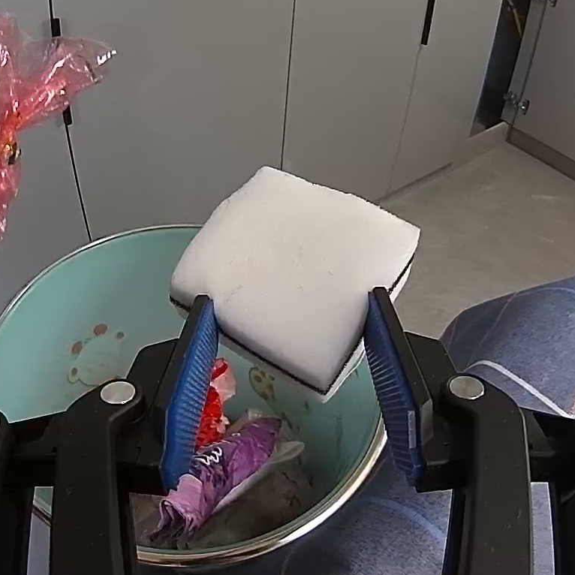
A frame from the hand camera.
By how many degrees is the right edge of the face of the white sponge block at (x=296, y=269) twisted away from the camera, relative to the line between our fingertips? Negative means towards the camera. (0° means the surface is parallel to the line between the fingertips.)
-4
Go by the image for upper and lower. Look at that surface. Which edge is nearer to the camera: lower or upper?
lower
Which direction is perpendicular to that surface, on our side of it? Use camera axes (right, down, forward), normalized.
(-0.07, -0.48, -0.88)
